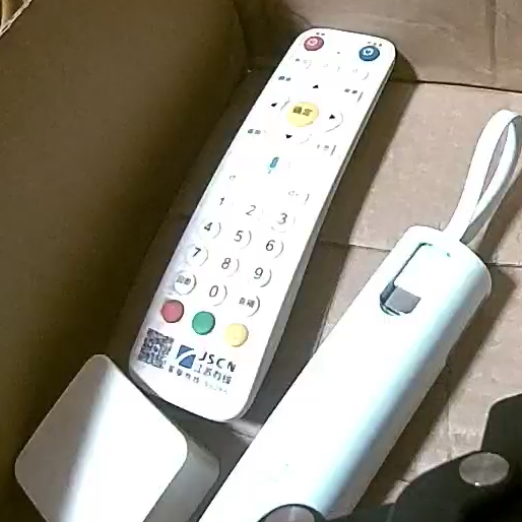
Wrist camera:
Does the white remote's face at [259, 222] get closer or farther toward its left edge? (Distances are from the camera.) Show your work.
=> Normal (right, down, forward): [-0.29, -0.46, -0.84]
Result: farther
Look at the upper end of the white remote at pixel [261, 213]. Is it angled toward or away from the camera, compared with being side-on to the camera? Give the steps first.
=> Ends: upper [363, 26]; lower [179, 408]
Axis, lower to upper (right, down, forward): [0.41, -0.85, 0.33]
Result: away from the camera
